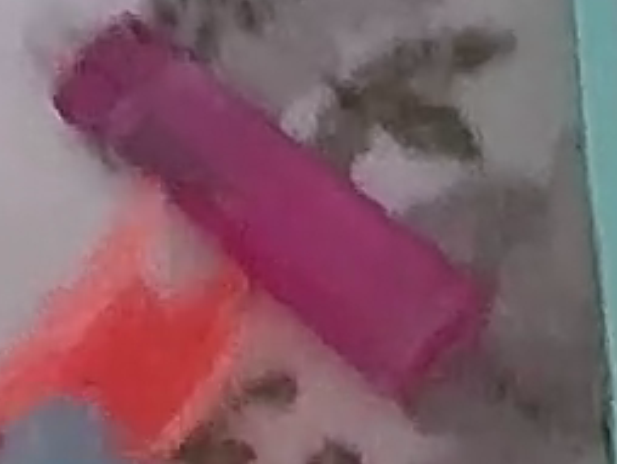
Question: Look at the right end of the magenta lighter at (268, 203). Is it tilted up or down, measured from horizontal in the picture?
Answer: Down

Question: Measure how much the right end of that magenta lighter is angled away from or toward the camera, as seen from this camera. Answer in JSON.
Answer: {"direction": "toward", "degrees": 33}

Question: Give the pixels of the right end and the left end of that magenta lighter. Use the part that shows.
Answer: (455, 360) and (77, 48)

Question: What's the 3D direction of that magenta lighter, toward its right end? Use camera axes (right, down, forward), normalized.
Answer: [0.67, 0.55, -0.50]

